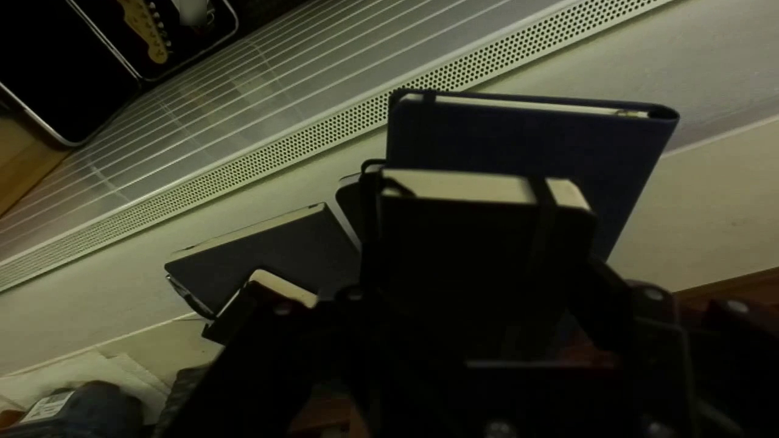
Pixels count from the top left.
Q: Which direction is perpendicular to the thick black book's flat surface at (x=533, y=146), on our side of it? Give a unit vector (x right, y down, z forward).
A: [-0.04, 0.63, -0.78]
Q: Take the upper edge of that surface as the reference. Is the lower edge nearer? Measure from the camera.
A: No.
